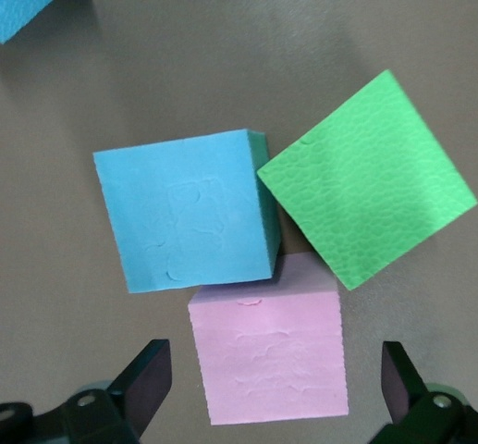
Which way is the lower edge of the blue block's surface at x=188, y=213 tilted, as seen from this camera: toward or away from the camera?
Away
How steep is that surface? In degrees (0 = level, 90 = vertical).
0 degrees
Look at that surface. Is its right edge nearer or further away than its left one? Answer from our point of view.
Nearer
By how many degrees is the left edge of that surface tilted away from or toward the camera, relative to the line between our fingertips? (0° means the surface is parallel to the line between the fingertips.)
Away by 1 degree
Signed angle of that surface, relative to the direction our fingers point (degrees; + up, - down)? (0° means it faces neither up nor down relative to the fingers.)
-7
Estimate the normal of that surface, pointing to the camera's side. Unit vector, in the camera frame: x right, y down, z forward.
(-0.18, 0.21, -0.96)
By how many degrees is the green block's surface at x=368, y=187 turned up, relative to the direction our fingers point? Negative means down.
-7
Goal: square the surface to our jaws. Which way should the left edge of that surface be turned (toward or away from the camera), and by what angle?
Turn it toward the camera by 3 degrees
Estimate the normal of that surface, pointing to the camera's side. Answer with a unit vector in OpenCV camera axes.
(-0.20, 0.20, -0.96)
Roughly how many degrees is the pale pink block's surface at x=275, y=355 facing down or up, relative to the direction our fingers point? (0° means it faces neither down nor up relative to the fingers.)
Down by 8 degrees
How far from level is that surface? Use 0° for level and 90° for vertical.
1 degree
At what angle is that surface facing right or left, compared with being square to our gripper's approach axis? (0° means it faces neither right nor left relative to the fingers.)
Left by 1 degree
